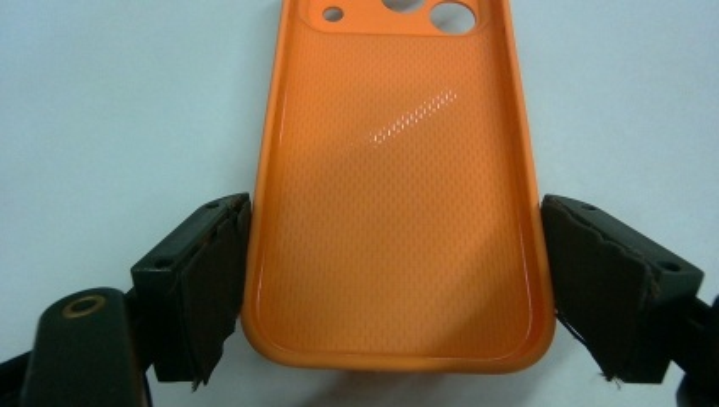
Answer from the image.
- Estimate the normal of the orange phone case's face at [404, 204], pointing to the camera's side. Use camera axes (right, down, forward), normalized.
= (-0.03, -0.34, -0.94)
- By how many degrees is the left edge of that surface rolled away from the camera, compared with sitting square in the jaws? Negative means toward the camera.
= 2
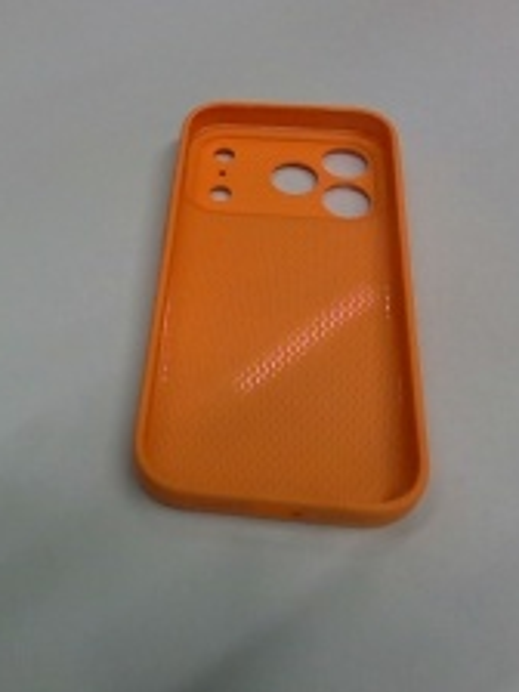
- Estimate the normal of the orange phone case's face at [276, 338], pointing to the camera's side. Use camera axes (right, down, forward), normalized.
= (0.10, -0.57, -0.82)
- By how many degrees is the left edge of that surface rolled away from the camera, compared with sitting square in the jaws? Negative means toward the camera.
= 2
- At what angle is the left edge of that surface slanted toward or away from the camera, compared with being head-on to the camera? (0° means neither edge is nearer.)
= Toward the camera by 8 degrees.
